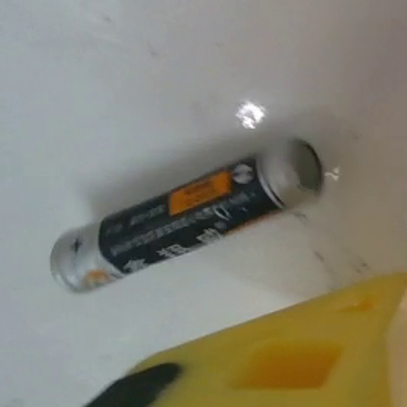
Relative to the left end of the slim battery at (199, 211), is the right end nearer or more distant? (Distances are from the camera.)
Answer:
Nearer.
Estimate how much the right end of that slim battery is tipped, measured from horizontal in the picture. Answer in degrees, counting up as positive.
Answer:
24
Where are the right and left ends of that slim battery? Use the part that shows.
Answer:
(318, 158) and (54, 276)
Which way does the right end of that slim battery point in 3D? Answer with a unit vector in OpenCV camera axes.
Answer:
[0.74, -0.33, -0.58]
